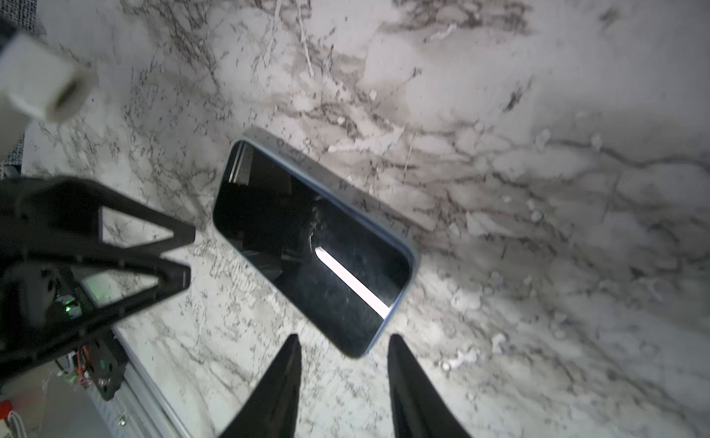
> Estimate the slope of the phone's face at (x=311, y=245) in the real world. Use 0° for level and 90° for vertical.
3°
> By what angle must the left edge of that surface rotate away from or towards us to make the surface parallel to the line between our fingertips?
turn it towards us by 25°
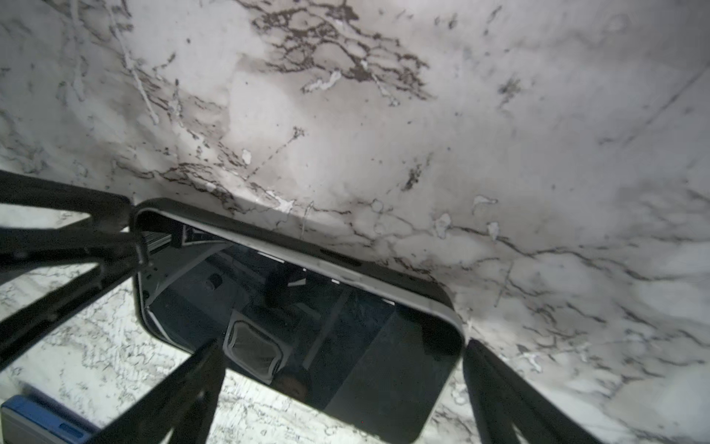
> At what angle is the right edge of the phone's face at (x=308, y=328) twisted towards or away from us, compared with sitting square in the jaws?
towards by 14°
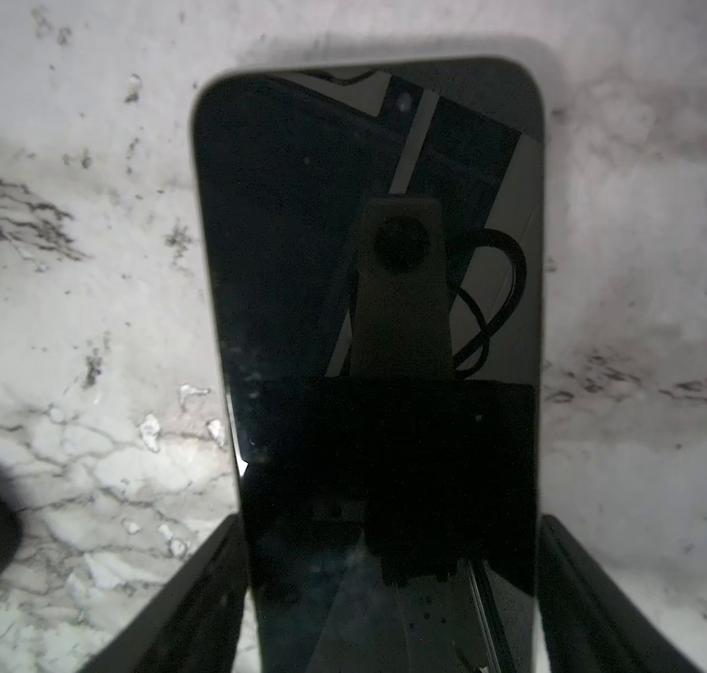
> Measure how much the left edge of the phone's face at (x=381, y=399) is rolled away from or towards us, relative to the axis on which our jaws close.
away by 3°
